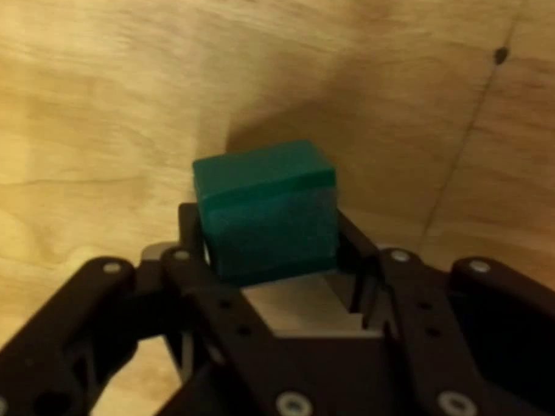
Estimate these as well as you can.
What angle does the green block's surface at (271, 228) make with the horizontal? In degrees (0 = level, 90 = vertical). 13 degrees
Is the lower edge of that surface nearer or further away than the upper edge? further away
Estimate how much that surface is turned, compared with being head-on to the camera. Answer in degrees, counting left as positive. -12
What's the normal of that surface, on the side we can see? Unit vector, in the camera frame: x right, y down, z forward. x=0.21, y=0.27, z=-0.94
